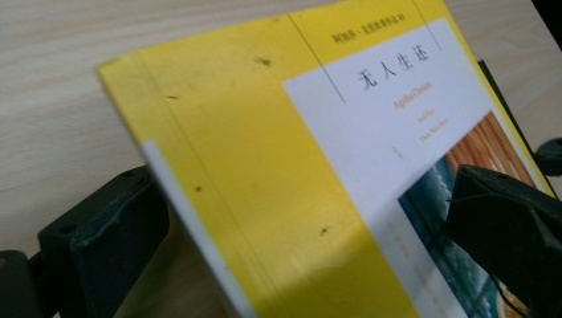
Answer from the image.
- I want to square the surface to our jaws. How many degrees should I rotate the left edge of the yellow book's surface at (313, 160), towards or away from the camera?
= turn it 25° away from the camera
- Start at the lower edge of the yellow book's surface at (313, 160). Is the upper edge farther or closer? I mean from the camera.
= farther
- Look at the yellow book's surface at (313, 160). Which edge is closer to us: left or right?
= left
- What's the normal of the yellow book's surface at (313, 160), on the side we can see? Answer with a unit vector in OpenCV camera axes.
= [0.43, -0.24, -0.87]
